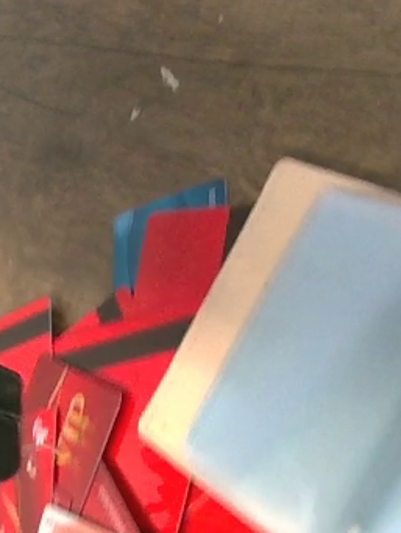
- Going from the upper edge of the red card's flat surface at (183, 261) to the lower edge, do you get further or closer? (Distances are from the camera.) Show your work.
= Normal (right, down, forward): [-0.56, -0.31, -0.77]
Result: closer
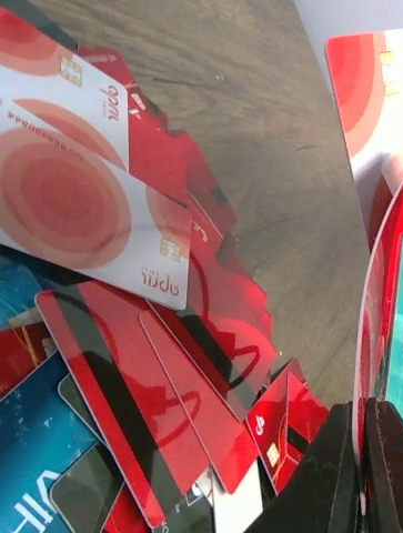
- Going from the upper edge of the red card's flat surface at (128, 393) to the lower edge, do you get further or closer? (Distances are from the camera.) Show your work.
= Normal (right, down, forward): [0.78, -0.38, -0.49]
Result: closer
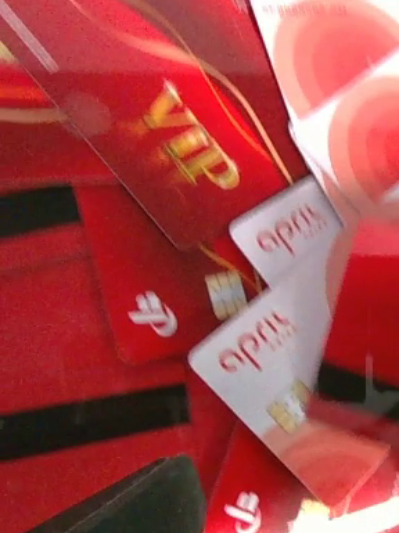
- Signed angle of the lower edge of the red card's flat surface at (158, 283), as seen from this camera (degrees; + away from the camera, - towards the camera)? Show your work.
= Normal (right, down, forward): [0.01, -0.14, -0.99]
Result: -6
